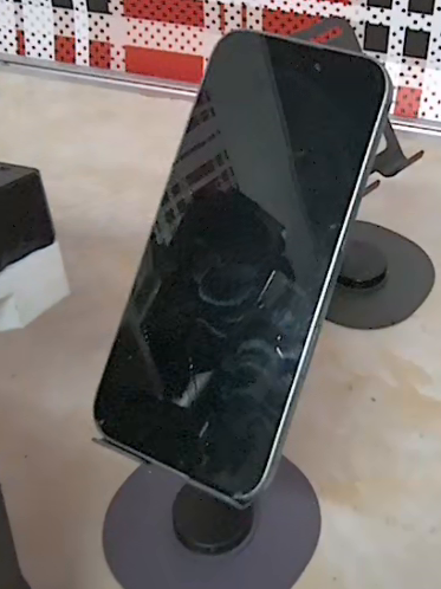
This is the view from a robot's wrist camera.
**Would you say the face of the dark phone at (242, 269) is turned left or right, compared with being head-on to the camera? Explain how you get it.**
Normal (right, down, forward): (-0.42, -0.15, -0.90)
Result: left

